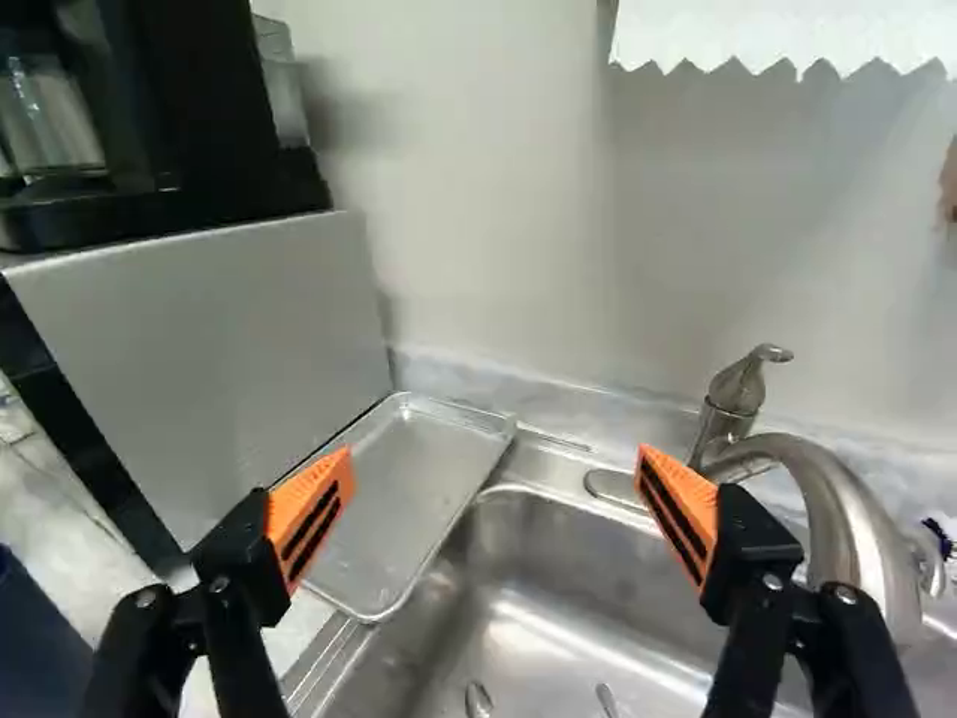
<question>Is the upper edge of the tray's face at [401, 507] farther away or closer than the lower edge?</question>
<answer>Farther away</answer>
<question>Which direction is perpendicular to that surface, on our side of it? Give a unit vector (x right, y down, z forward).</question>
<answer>x=-0.03, y=-0.90, z=-0.44</answer>
